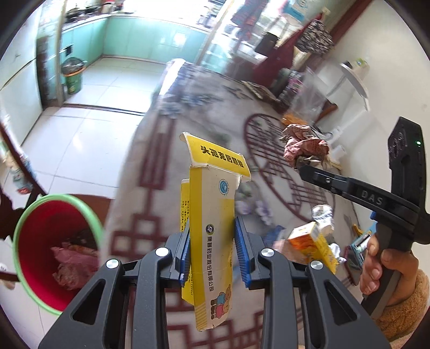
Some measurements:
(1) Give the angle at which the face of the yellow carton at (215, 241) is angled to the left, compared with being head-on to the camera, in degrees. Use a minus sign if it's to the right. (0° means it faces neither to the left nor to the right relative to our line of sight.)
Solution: -43
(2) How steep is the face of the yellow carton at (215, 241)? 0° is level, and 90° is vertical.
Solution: 25 deg.
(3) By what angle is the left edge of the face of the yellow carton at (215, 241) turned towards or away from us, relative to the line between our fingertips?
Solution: Towards us by 41 deg.
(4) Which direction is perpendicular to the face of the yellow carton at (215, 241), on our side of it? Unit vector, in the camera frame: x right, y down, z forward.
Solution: (0.67, -0.18, -0.72)
